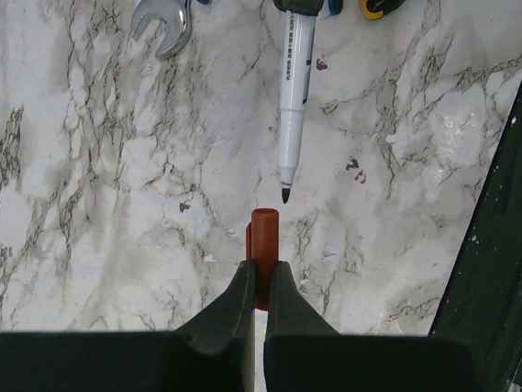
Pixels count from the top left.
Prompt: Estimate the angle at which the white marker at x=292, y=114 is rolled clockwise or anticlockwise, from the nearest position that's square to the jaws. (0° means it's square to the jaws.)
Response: clockwise by 6°

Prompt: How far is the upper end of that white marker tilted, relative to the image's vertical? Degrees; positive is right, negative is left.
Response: 5

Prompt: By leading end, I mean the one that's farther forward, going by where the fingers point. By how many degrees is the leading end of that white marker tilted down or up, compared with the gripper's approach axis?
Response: up by 61°

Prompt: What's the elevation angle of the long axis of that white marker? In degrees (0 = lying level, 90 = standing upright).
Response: 19°

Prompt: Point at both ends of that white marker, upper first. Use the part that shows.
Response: x=302, y=13 and x=284, y=202

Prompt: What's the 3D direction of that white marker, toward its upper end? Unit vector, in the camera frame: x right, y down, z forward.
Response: x=0.07, y=-0.95, z=-0.29

